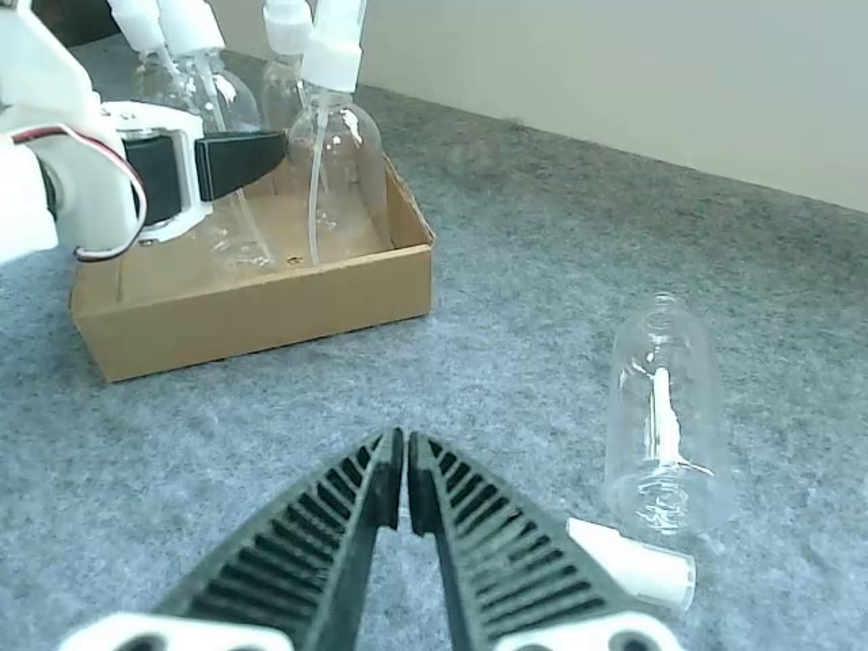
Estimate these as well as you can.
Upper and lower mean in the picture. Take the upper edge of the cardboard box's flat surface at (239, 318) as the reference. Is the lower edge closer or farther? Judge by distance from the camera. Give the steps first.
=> Normal (right, down, forward): x=0.31, y=0.65, z=-0.69
Result: Farther
